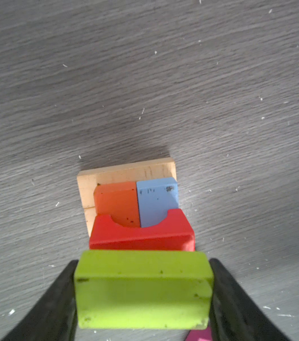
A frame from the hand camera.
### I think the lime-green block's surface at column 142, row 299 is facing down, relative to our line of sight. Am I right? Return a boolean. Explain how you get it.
Normal (right, down, forward): [0.07, 0.32, -0.95]
Result: true

